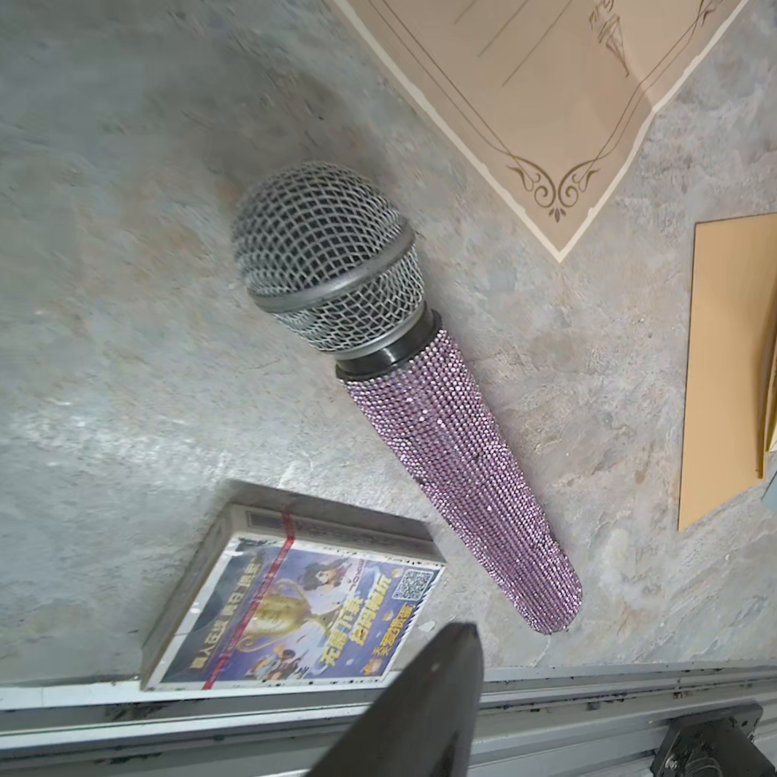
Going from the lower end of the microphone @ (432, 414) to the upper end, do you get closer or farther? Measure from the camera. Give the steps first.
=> Ends: upper (278, 172); lower (566, 626)
Axis, lower to upper (right, down, forward): x=-0.48, y=-0.74, z=-0.48
Result: Closer.
